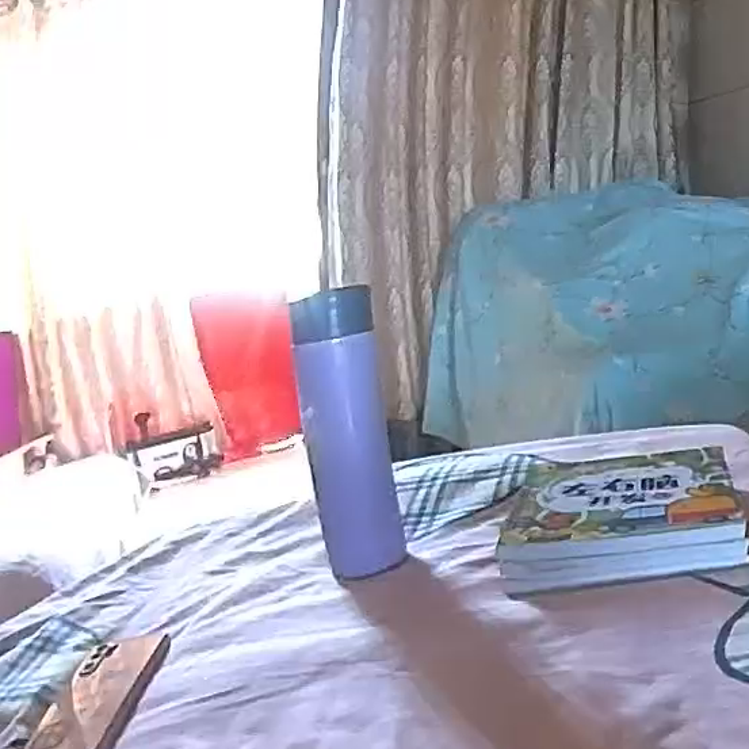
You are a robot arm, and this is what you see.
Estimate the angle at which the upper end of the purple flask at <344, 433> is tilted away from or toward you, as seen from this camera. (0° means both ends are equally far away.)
toward me by 8 degrees
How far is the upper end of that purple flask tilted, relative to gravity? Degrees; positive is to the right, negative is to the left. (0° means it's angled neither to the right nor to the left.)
1
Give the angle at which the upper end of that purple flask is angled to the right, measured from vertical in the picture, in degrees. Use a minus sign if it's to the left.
-9
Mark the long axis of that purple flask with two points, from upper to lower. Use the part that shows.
<327, 290> and <372, 574>
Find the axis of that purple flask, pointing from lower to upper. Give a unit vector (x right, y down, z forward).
x=-0.16, y=-0.98, z=-0.08
